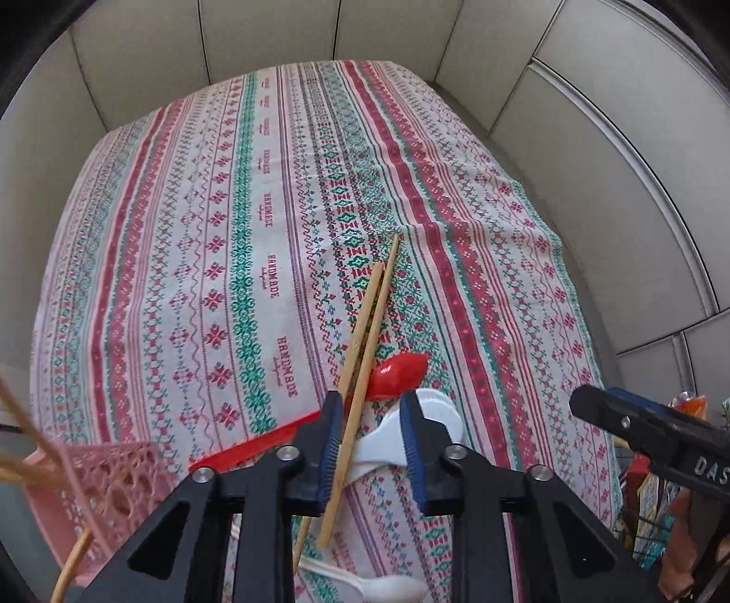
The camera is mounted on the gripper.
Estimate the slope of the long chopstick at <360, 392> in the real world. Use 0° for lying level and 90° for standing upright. 0 degrees
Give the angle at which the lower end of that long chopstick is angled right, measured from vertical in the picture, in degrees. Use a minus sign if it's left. -13
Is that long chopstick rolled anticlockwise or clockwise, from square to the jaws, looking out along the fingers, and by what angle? clockwise by 15 degrees
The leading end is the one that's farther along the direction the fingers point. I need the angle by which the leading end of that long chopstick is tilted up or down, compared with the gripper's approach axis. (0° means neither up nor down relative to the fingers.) up by 56 degrees
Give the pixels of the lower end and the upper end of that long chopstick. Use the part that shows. <322, 547> and <397, 234>
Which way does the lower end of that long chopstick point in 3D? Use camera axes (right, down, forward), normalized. x=-0.23, y=0.89, z=-0.39
